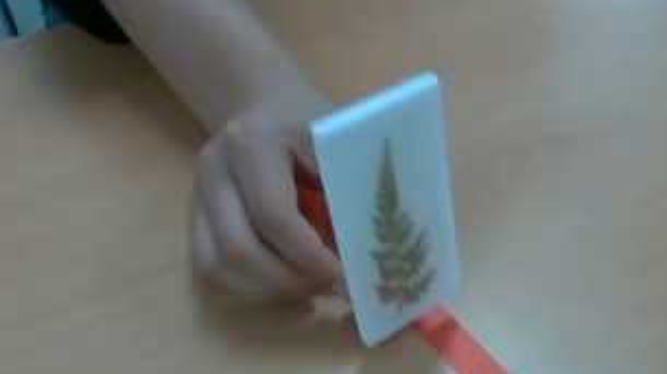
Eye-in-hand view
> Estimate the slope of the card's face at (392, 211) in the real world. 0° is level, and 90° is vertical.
84°
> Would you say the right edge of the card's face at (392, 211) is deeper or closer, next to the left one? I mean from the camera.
Deeper
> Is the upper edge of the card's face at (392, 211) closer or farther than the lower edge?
Closer
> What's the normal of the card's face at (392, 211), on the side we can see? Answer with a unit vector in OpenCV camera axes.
(0.52, 0.42, -0.74)
